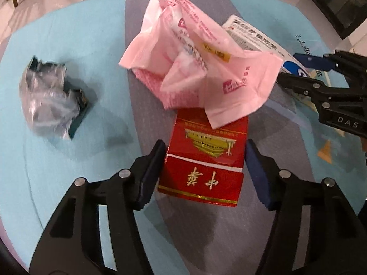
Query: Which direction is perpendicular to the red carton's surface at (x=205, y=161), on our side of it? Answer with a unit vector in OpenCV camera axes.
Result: [-0.03, -0.27, -0.96]
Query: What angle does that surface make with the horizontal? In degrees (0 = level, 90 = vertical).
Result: 11 deg
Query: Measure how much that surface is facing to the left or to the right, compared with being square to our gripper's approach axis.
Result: 6 deg right
